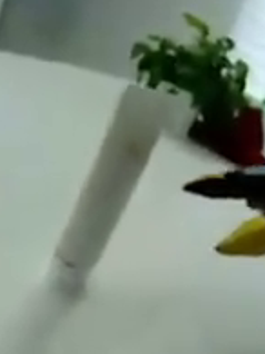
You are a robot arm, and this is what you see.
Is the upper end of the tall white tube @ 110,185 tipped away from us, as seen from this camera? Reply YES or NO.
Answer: NO
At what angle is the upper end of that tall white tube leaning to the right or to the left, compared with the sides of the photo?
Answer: To the right by 26 deg
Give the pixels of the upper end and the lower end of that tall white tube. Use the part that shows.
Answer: 157,84 and 60,285
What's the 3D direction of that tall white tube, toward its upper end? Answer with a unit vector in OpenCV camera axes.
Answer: x=0.43, y=-0.86, z=-0.28
